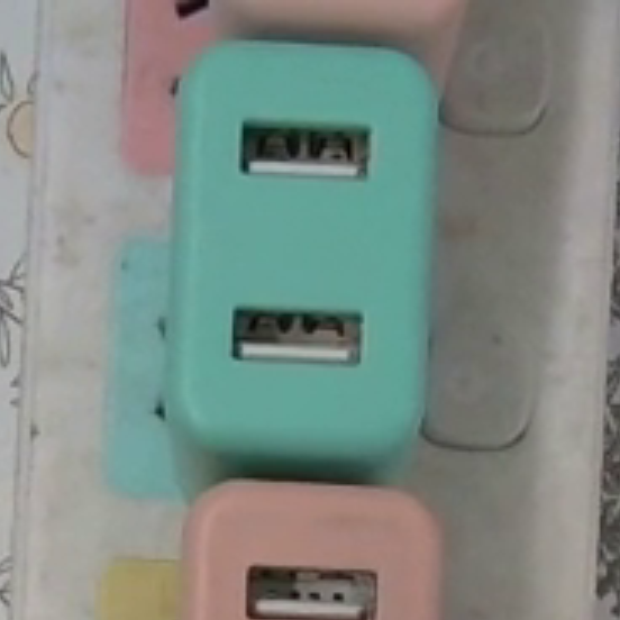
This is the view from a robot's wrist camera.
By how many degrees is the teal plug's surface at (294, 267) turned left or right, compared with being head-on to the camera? 3° right.
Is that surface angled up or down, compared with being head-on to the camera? Up.
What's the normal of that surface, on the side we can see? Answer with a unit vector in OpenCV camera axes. (0.06, -0.31, -0.95)
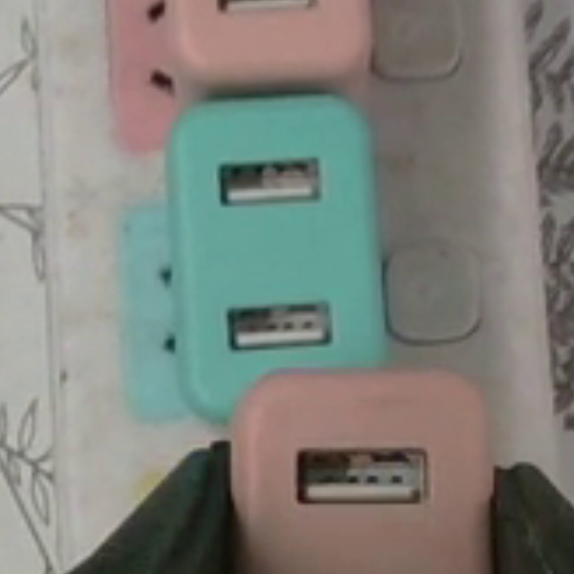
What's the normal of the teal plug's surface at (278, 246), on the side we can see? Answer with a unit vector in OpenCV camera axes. (0.00, -0.10, -1.00)
